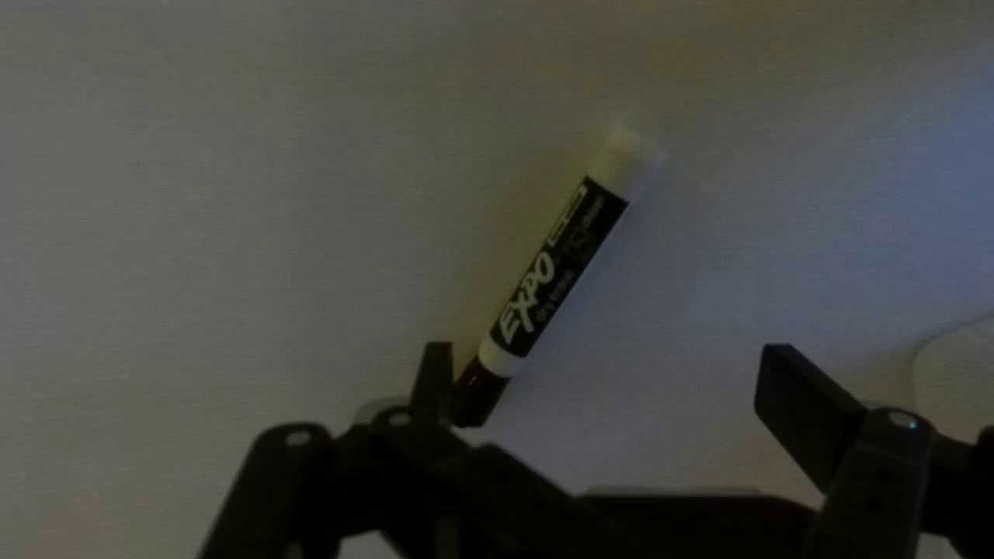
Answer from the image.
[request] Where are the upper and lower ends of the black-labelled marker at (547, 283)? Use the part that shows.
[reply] (644, 140) and (453, 422)
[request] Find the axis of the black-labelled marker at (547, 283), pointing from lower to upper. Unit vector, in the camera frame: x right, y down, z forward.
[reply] x=0.50, y=-0.79, z=-0.35
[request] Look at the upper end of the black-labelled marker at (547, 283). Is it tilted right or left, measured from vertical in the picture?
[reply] Right
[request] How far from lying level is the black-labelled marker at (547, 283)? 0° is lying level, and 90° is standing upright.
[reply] 1 degree
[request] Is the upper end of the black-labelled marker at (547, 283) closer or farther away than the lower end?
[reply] Closer
